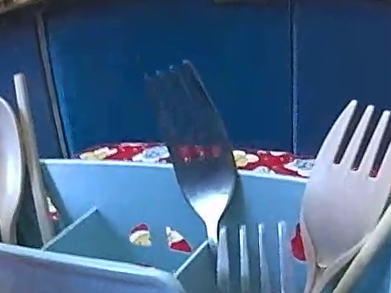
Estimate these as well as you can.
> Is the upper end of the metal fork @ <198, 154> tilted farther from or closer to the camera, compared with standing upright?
Farther from the camera.
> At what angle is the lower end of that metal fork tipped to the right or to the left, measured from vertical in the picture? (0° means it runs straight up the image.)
To the right by 16 degrees.
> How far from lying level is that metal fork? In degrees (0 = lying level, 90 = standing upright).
72 degrees.
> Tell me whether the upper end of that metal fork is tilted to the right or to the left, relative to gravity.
To the left.
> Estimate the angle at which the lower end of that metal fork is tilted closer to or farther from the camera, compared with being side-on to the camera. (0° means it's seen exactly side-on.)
Farther from the camera by 4 degrees.
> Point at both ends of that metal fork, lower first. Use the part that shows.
<224, 243> and <173, 65>
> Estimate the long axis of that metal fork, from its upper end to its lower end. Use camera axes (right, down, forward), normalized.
[0.27, 0.96, 0.05]
